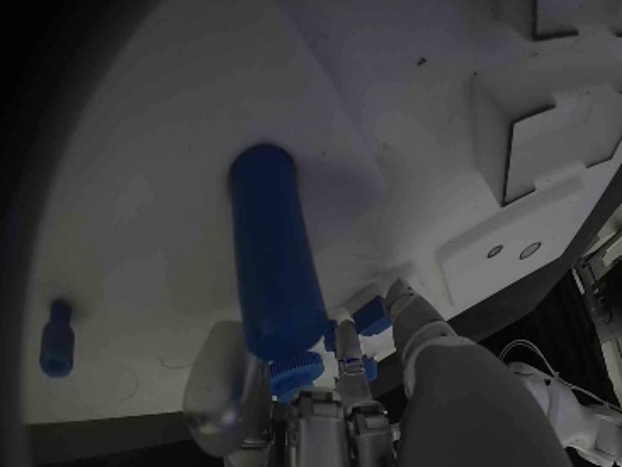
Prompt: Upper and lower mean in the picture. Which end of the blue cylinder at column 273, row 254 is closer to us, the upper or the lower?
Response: lower

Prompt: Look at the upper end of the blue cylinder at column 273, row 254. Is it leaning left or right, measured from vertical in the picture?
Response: left

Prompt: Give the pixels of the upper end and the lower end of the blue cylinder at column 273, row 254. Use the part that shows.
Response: column 260, row 145 and column 293, row 355

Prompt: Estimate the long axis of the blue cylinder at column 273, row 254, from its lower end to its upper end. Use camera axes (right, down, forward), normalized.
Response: (-0.23, -0.76, 0.61)

